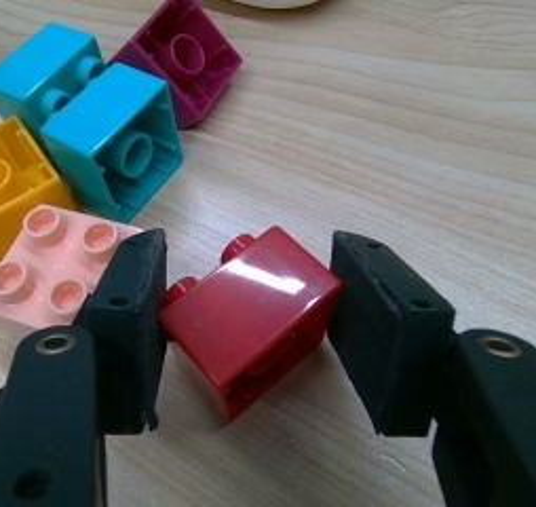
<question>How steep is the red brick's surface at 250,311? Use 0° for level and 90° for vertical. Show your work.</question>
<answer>Normal (right, down, forward): x=0.02, y=-0.56, z=-0.83
Up: x=0.01, y=-0.51, z=-0.86
Result: 4°.</answer>
